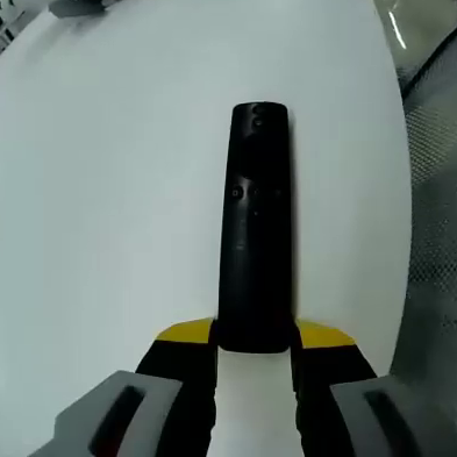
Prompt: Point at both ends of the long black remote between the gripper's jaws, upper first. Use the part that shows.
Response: (263, 102) and (250, 352)

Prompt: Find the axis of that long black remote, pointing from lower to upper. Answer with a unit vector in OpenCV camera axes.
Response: [0.07, -0.99, 0.12]

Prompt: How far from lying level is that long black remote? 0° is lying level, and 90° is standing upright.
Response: 6°

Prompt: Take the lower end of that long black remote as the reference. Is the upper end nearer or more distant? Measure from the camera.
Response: more distant

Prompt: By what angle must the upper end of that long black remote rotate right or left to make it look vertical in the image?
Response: turn it left by 3°

